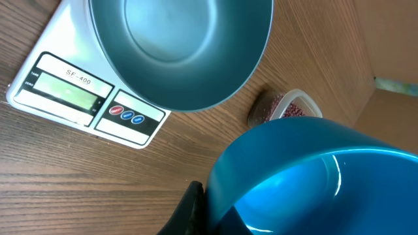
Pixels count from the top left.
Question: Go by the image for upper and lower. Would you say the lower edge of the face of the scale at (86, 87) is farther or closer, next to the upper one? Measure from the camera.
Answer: farther

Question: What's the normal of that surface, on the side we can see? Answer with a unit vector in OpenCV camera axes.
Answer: (0.52, 0.42, -0.74)

